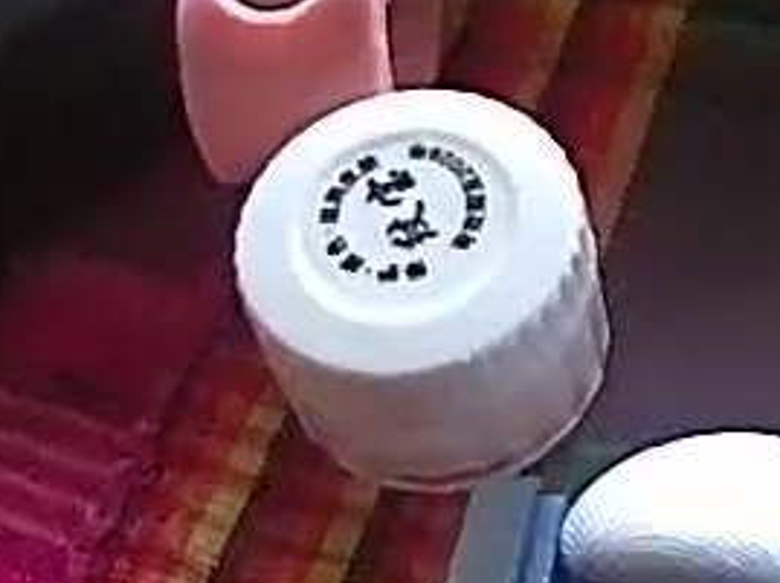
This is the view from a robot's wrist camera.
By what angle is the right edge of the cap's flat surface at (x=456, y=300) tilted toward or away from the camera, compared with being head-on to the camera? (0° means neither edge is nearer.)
12 deg toward
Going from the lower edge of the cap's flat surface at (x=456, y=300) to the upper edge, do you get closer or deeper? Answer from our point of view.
Deeper
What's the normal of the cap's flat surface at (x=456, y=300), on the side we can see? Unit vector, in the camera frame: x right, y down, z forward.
x=-0.21, y=-0.54, z=-0.81
